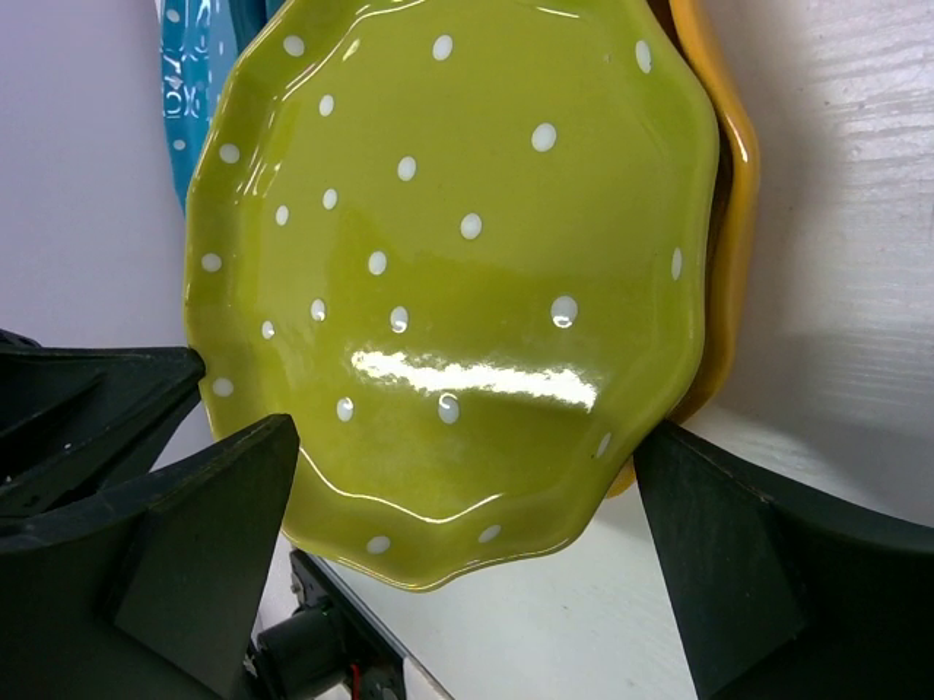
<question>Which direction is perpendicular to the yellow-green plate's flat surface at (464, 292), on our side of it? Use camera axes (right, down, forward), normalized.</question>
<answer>[-0.57, 0.01, -0.82]</answer>
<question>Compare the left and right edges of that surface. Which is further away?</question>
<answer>Left.</answer>
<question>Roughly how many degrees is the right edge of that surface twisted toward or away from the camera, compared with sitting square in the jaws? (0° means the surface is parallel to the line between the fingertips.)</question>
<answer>Toward by 34 degrees.</answer>
